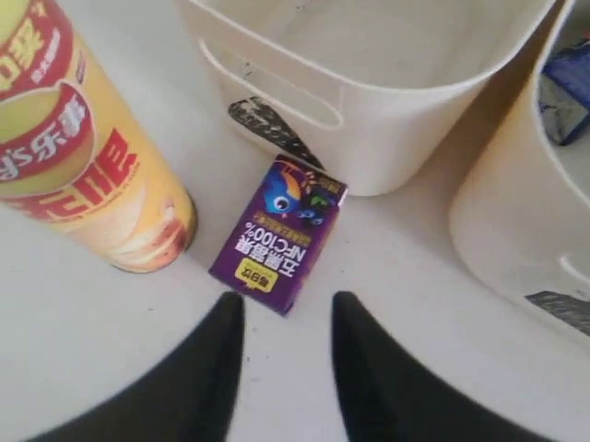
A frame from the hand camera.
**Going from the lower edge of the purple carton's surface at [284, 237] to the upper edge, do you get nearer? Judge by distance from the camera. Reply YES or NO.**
NO

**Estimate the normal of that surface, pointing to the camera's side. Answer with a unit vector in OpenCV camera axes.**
x=-0.05, y=-0.32, z=-0.95

